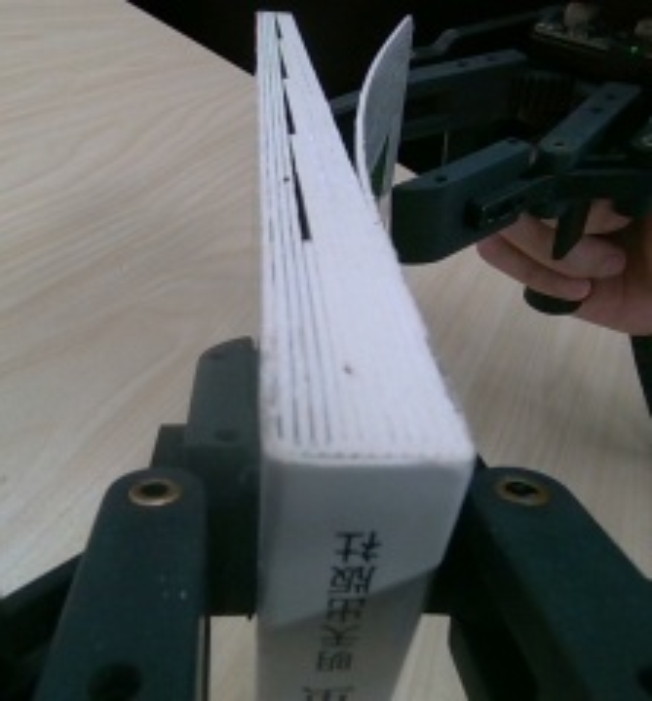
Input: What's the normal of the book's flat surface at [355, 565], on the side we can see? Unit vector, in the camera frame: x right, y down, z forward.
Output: [0.11, 0.58, -0.81]
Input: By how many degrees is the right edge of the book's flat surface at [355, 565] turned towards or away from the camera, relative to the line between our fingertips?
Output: 0°.
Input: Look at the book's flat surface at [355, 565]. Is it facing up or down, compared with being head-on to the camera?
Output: Down.
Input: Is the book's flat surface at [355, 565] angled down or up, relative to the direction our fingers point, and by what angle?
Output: 17° down.
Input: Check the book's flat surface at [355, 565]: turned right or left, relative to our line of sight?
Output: Right.
